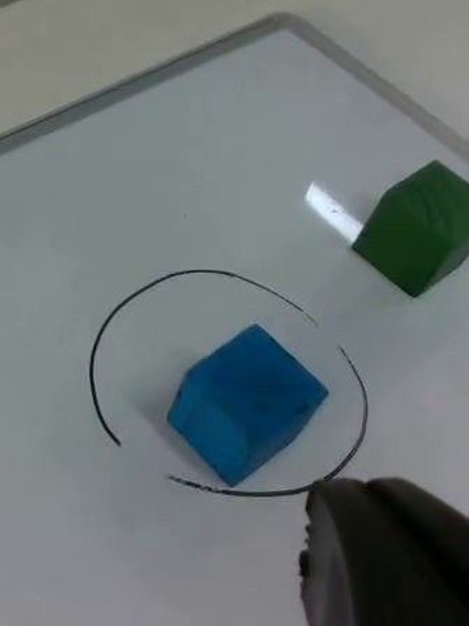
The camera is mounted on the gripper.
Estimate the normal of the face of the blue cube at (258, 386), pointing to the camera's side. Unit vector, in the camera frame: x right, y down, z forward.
x=0.26, y=-0.53, z=-0.81
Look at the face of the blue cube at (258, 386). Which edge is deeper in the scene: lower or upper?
Upper.
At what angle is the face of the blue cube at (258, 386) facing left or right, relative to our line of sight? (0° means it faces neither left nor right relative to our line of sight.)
Right by 19°.
